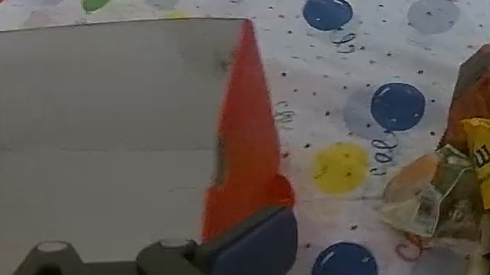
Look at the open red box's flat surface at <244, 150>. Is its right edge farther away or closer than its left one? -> Farther away
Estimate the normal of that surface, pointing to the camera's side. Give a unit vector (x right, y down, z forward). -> [0.96, -0.05, -0.27]
